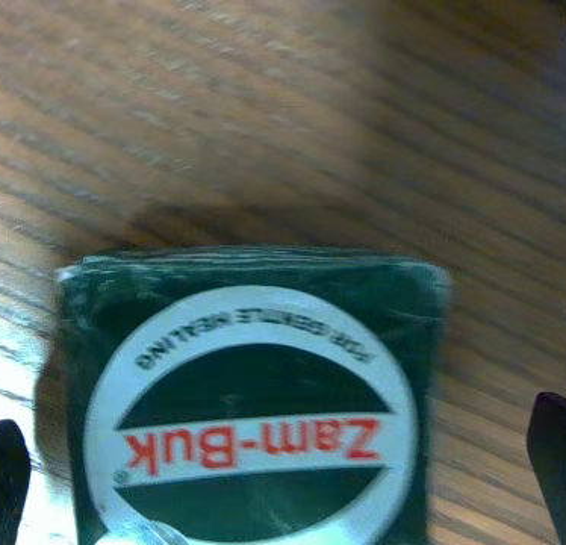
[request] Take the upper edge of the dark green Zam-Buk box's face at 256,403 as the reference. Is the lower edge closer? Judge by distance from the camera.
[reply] no
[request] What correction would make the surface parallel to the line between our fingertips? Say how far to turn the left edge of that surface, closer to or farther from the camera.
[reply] turn it farther from the camera by 4°
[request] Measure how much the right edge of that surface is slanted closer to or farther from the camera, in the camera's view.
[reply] farther by 3°
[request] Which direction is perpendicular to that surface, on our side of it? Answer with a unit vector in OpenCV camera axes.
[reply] (0.11, 0.08, -0.99)
